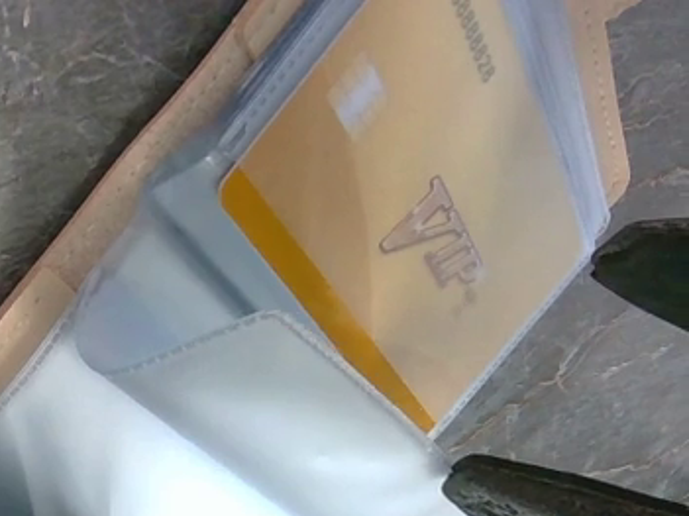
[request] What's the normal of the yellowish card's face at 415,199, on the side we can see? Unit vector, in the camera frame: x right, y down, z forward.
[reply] [0.68, 0.27, -0.68]
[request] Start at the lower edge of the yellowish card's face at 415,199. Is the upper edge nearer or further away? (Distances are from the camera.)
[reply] Nearer.
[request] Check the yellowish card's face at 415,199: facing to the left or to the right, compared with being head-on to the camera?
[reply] Right.
